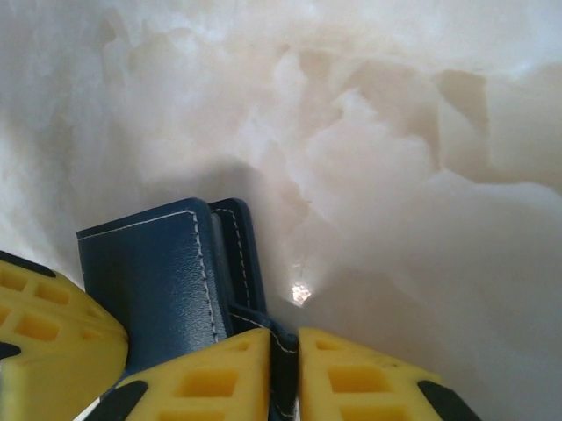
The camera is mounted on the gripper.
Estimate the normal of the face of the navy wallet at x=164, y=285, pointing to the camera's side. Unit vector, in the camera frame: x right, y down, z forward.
x=-0.53, y=0.08, z=-0.84
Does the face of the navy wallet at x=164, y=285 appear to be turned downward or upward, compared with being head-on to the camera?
Down
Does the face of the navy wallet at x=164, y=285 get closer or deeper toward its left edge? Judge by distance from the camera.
Deeper
